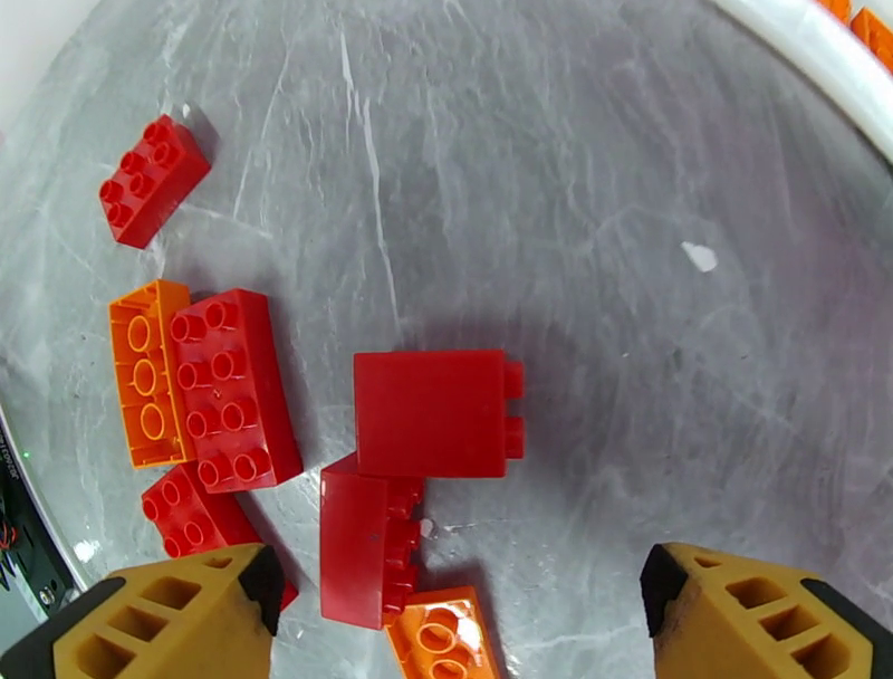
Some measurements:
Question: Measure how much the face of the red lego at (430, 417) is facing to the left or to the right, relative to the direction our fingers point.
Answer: 8° to the left

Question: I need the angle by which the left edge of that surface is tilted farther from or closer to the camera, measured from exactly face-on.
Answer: 11° farther from the camera

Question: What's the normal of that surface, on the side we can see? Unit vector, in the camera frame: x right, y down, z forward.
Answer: x=-0.15, y=-0.05, z=-0.99

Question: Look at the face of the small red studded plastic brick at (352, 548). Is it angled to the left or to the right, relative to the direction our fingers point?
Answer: to the left

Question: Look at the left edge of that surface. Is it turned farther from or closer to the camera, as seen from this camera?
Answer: farther from the camera

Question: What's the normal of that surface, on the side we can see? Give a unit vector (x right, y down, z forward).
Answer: x=-0.16, y=-0.04, z=-0.99

